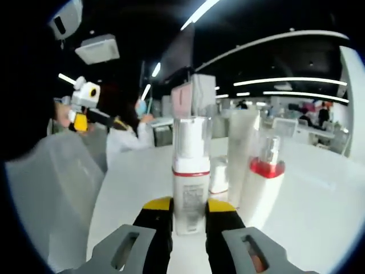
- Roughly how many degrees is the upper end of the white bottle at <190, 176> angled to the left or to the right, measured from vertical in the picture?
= 0 deg
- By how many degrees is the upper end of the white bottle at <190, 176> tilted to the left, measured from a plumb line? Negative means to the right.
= -1
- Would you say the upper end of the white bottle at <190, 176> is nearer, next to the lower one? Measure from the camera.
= yes
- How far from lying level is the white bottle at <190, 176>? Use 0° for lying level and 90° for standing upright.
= 85 deg
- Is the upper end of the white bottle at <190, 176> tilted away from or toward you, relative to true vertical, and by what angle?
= 5 deg away from me
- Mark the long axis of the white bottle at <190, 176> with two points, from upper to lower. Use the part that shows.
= <190, 117> and <190, 235>
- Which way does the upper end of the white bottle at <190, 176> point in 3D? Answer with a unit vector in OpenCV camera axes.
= x=-0.01, y=-0.99, z=-0.10
